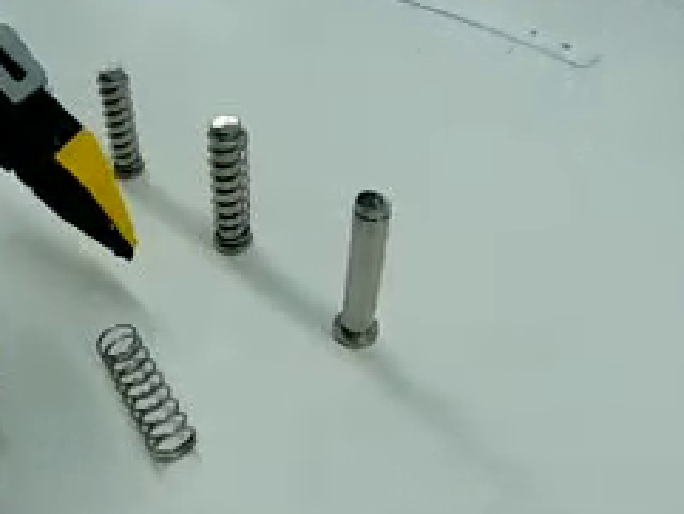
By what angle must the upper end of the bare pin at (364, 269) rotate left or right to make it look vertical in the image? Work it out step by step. Ends: upper (373, 191); lower (353, 348)
Result: turn it left by 7 deg
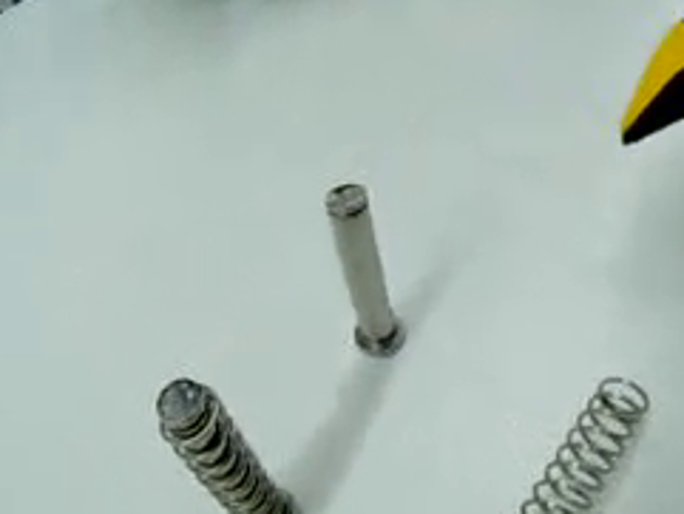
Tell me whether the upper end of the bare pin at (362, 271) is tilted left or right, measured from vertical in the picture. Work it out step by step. Ends: upper (344, 185); lower (383, 356)
Result: left
